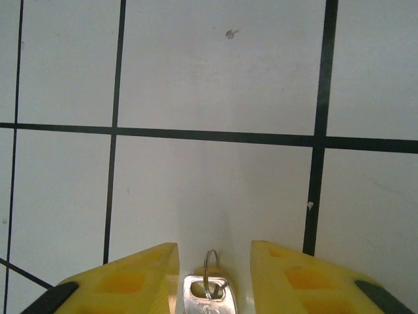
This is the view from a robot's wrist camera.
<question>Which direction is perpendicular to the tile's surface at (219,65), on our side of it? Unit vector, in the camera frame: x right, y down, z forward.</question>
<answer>(-0.47, -0.01, -0.88)</answer>
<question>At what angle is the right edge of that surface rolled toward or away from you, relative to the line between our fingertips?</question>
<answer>27 degrees toward me.</answer>
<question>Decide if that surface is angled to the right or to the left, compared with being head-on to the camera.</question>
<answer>To the left.</answer>
